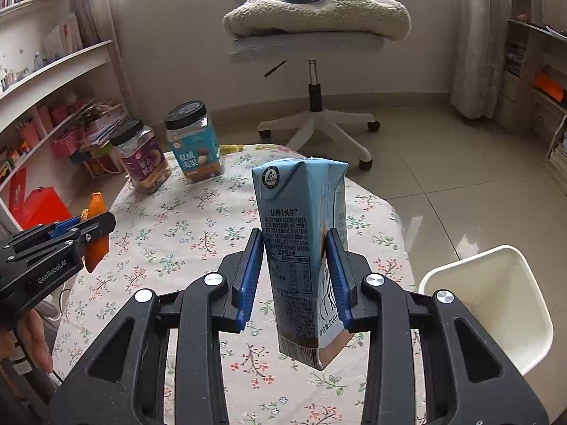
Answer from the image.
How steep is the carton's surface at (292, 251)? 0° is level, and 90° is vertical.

57 degrees

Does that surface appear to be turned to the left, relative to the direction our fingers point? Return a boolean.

true

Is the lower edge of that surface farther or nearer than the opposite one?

farther

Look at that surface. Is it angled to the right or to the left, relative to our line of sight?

to the left

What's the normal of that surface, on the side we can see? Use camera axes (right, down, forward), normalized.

(-0.51, 0.21, -0.84)

